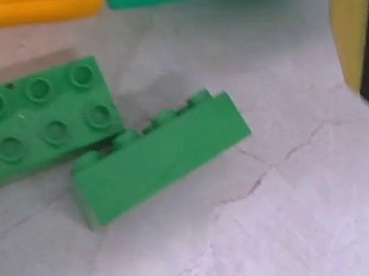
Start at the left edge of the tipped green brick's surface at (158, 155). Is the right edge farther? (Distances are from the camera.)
yes
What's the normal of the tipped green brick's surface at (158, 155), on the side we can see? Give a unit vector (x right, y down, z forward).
(0.28, -0.20, -0.94)
